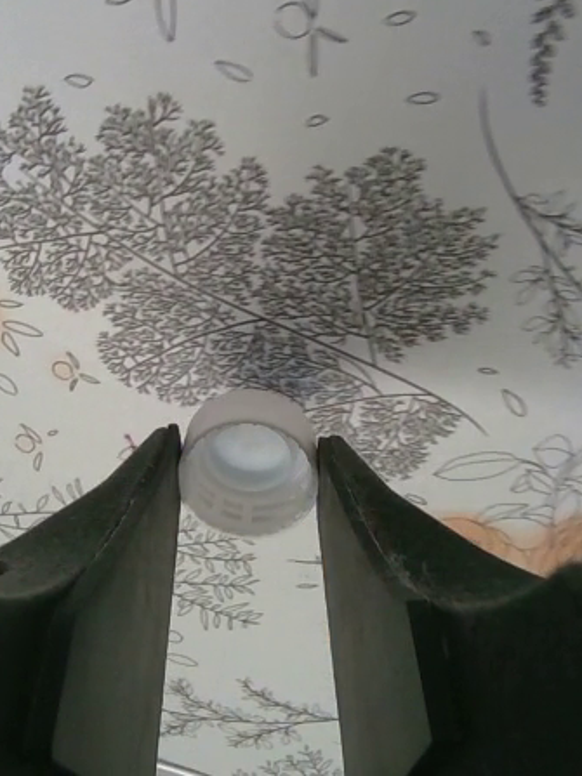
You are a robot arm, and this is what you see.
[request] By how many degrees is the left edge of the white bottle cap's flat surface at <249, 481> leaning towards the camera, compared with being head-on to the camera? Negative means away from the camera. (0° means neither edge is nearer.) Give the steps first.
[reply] Normal (right, down, forward): [0.12, 0.14, -0.98]
Result: 3
